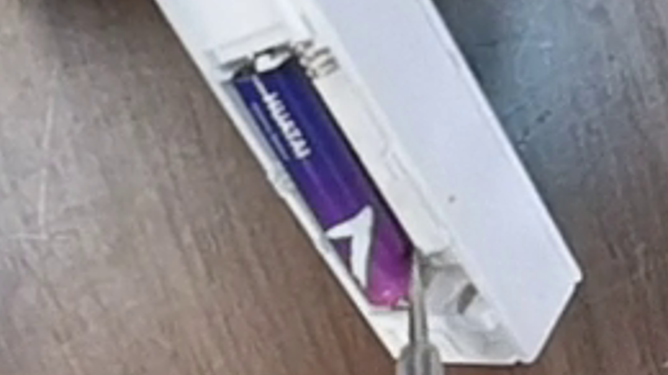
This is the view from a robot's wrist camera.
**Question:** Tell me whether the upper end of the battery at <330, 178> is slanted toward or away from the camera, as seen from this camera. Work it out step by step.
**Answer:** Ends: upper <254, 54>; lower <408, 301>
Axis, lower to upper (right, down, forward): (-0.50, -0.80, -0.34)
Result: Toward the camera

